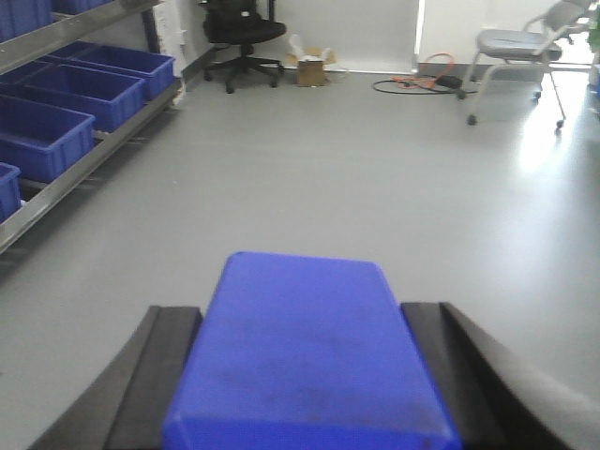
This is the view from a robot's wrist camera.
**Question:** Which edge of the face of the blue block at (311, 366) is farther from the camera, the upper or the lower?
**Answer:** upper

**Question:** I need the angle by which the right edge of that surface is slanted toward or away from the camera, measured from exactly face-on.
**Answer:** away by 5 degrees

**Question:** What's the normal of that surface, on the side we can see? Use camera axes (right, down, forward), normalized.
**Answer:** (0.04, -0.92, -0.40)

